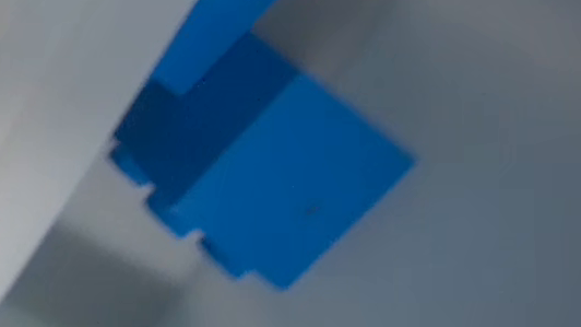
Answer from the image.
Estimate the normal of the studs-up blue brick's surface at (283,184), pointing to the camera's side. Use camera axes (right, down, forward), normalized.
x=0.52, y=0.48, z=-0.71
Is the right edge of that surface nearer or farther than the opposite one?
Farther
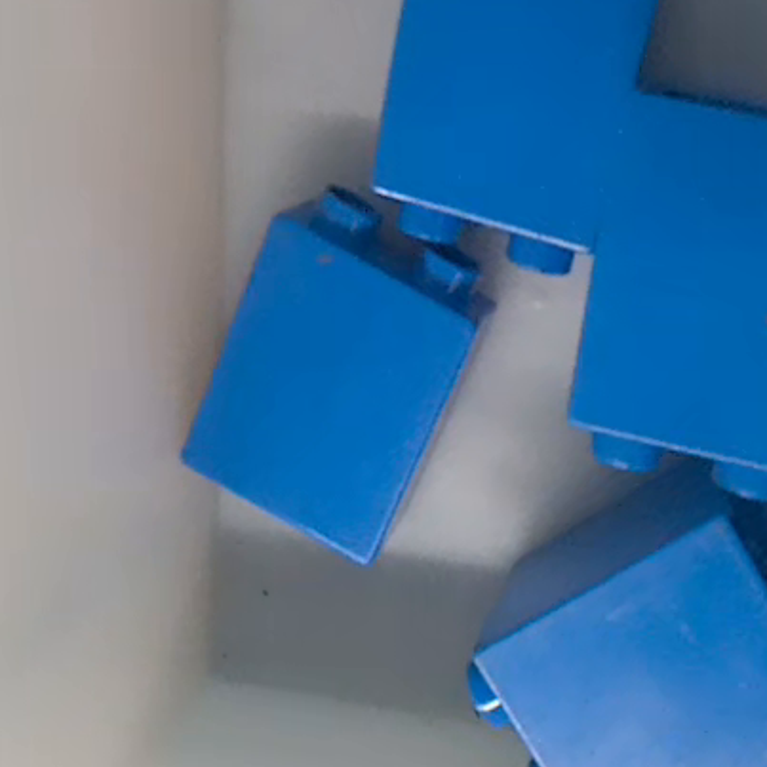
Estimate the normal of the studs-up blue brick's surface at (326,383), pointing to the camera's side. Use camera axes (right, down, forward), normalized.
x=-0.30, y=0.20, z=-0.93
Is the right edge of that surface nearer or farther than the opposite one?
Nearer
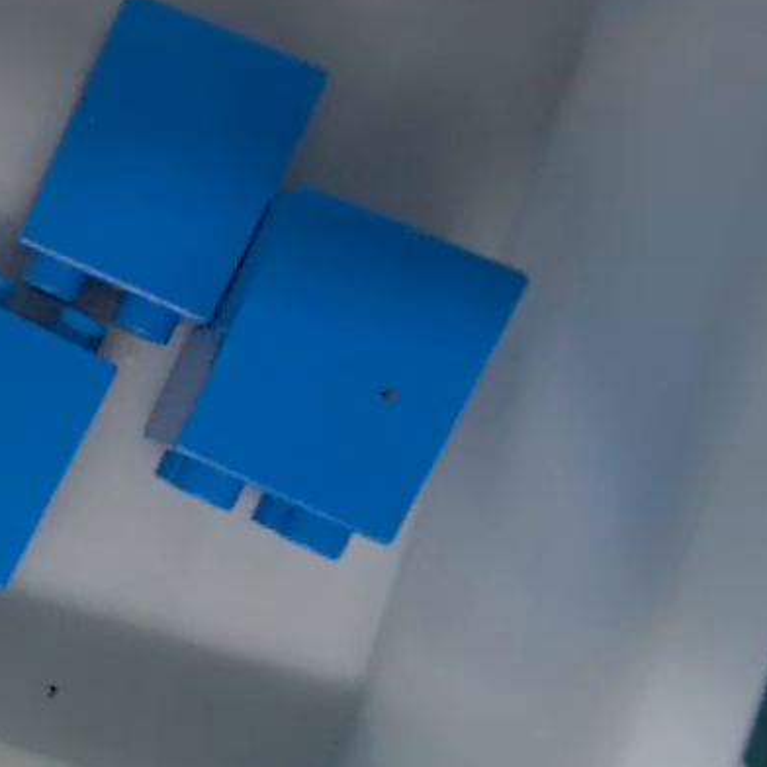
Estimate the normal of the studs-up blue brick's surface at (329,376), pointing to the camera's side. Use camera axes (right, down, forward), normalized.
x=0.27, y=-0.01, z=-0.96
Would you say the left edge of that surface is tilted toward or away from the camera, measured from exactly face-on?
Toward
